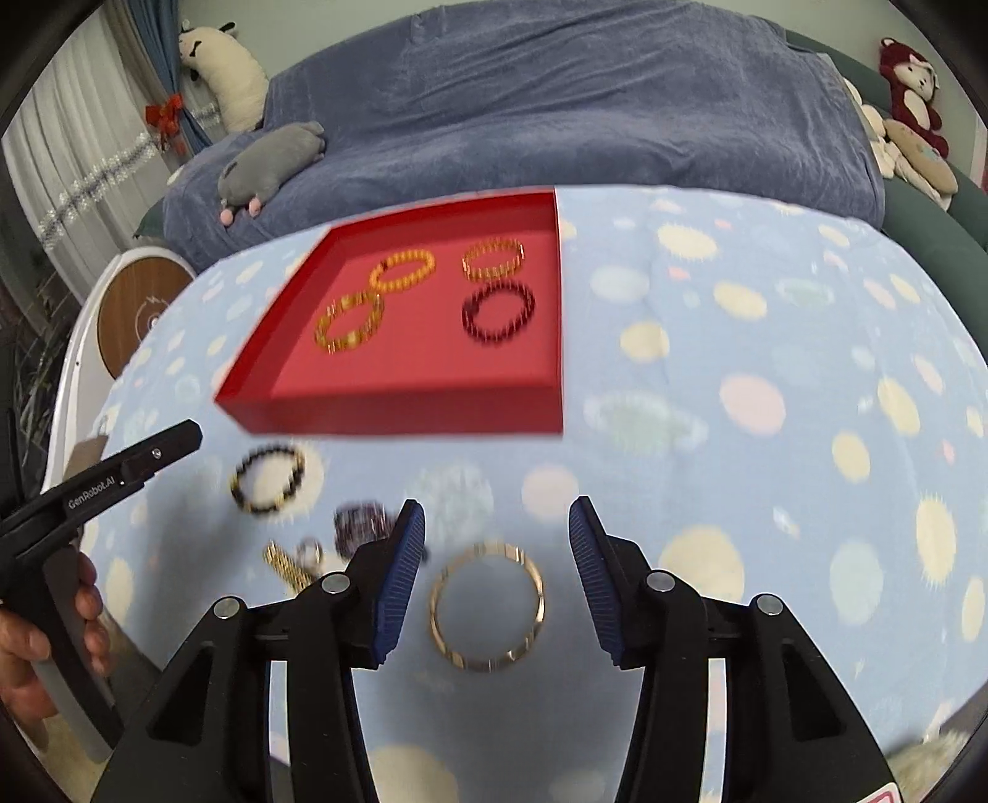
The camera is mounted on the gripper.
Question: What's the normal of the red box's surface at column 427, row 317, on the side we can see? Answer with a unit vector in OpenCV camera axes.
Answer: (-0.18, -0.59, -0.79)

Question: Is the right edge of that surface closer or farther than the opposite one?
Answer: Closer

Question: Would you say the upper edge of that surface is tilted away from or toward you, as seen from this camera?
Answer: Away

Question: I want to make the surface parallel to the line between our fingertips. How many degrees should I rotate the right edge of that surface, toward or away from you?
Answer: Turn it away from me by 10 degrees

